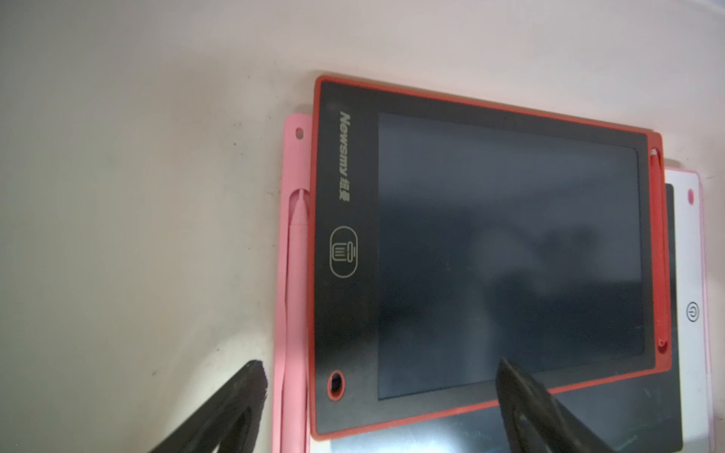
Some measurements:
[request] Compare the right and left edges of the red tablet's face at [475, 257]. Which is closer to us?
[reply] the left edge
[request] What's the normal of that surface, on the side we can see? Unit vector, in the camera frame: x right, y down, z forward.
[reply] (0.21, -0.03, -0.98)
